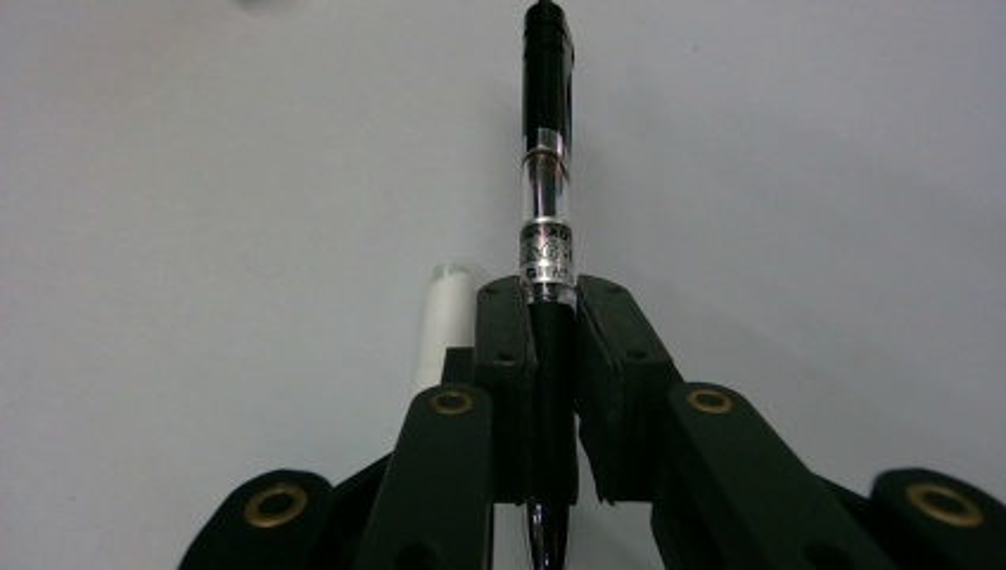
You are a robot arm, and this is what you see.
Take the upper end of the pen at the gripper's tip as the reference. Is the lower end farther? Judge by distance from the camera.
No.
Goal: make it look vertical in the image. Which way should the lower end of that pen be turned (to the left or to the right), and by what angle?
Turn it 1° left.
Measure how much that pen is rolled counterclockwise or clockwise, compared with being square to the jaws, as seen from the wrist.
0°.
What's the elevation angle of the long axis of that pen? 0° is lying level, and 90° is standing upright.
8°.
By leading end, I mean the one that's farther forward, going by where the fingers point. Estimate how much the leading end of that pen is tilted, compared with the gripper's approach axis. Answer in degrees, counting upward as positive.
55
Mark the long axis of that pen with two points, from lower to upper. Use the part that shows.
[555, 569] and [544, 1]
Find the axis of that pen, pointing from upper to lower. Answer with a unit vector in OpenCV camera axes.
[-0.01, 0.96, -0.29]
